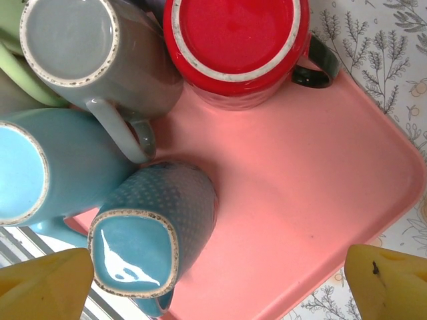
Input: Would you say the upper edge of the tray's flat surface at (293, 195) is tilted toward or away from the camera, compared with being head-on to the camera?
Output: toward
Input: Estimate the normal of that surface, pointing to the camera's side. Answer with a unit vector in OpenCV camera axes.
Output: (-0.07, 0.10, -0.99)
